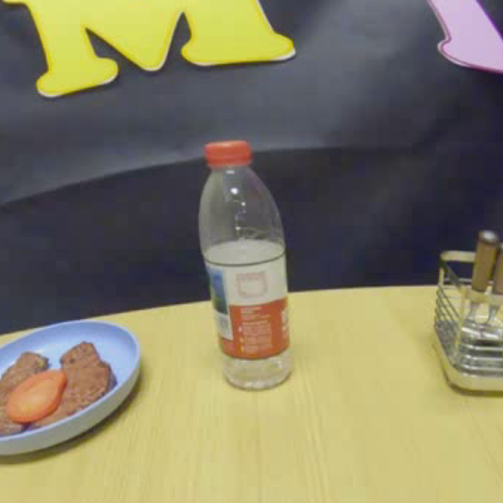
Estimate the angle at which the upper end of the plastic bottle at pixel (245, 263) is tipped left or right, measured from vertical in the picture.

Left by 8 deg

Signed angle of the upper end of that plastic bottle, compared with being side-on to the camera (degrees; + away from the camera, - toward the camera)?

-14

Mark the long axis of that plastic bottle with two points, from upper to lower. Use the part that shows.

(224, 142) and (258, 389)

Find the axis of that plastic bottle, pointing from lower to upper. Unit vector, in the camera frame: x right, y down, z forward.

(-0.09, -0.98, -0.20)

